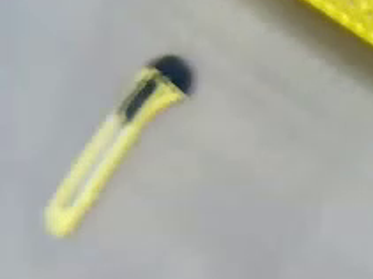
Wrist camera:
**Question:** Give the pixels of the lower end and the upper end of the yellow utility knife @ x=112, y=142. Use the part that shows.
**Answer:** x=49, y=231 and x=181, y=58

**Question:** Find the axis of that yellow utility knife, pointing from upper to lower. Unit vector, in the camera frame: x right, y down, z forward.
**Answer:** x=-0.65, y=0.75, z=0.05

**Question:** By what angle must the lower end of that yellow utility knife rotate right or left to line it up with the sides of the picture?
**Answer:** Turn it 38° right

